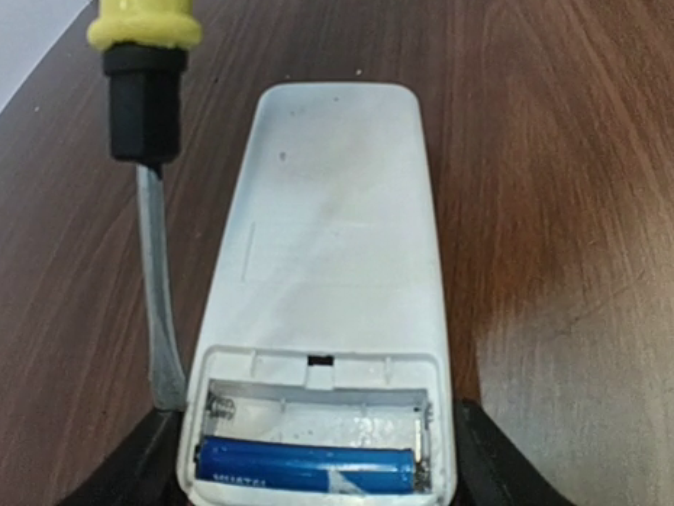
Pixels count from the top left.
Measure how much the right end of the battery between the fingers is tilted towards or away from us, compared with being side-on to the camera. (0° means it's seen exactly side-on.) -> Towards by 4 degrees.
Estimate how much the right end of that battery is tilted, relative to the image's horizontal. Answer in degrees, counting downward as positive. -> 5
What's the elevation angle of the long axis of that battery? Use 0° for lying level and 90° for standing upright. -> 24 degrees.
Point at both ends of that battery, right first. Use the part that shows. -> x=415, y=474 and x=198, y=456
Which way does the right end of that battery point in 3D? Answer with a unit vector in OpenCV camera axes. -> (1.00, 0.04, -0.04)
